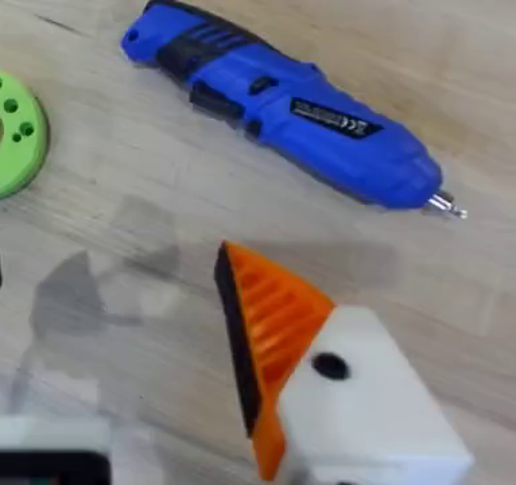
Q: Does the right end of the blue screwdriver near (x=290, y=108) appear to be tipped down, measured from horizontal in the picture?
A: Yes.
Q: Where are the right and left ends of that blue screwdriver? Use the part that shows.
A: (x=463, y=219) and (x=138, y=10)
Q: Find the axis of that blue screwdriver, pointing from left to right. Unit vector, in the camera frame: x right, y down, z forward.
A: (0.79, 0.61, 0.03)
